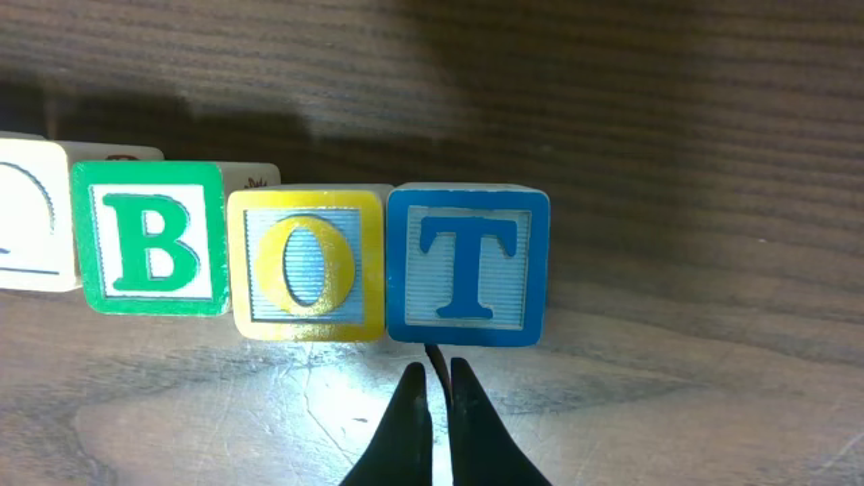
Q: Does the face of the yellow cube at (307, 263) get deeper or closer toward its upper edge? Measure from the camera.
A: Closer
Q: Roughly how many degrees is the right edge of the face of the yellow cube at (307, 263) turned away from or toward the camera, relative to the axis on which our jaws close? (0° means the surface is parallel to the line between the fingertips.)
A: 2° toward
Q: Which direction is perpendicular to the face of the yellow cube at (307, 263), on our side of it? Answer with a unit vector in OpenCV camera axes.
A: (-0.04, 0.17, -0.99)
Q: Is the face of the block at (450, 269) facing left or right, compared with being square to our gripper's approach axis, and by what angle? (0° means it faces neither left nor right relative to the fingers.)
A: 2° left
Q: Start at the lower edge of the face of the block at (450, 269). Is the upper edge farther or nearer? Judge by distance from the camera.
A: Nearer
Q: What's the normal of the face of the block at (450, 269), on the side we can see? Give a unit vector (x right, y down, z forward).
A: (-0.03, 0.16, -0.99)
